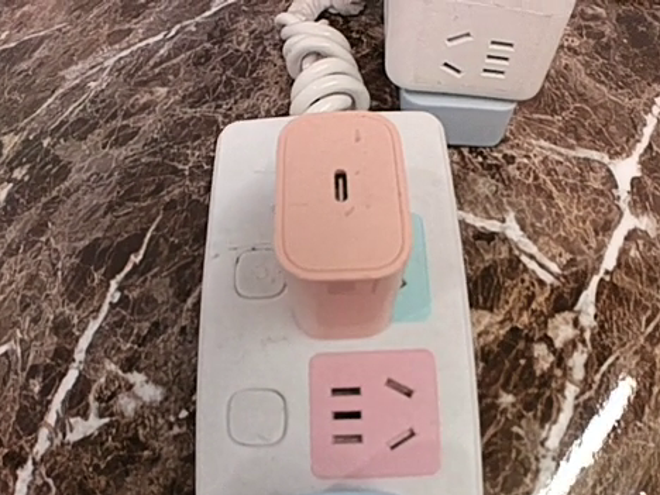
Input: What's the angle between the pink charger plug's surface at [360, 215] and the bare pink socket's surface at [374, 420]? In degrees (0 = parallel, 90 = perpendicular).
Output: 1°
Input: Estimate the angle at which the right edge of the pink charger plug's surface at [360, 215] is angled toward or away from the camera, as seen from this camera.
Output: 1° toward
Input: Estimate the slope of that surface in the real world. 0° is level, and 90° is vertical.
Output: 0°
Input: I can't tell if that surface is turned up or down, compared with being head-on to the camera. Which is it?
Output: Up
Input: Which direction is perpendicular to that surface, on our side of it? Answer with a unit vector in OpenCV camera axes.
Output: (-0.07, -0.44, -0.90)
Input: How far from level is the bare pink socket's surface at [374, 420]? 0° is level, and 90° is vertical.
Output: 1°
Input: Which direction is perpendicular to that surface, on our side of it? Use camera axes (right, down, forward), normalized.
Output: (-0.05, -0.43, -0.90)
